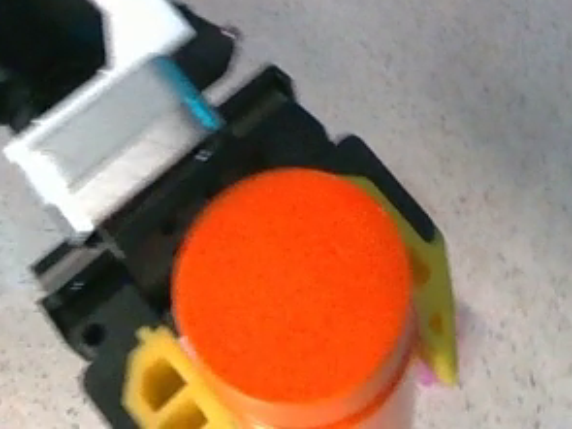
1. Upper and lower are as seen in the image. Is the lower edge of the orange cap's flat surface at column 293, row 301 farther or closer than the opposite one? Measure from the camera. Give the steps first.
Normal (right, down, forward): (-0.08, -0.38, -0.92)
Result: Closer.
